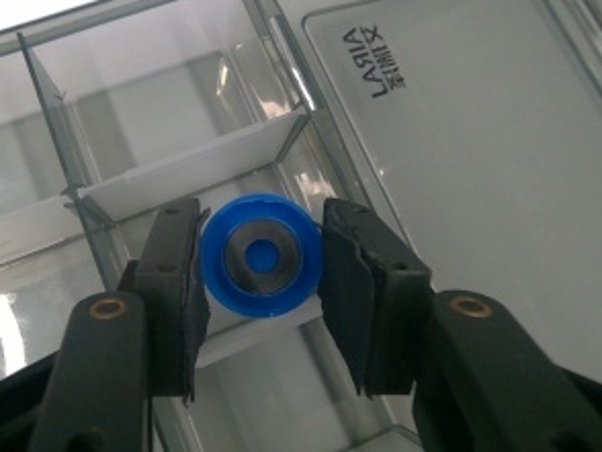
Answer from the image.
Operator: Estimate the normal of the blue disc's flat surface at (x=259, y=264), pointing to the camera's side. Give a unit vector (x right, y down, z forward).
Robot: (0.09, 0.05, -0.99)
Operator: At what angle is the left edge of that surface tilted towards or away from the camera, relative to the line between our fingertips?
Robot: away from the camera by 5°
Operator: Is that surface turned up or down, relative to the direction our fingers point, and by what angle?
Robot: up by 18°
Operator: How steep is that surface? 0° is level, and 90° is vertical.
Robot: 14°
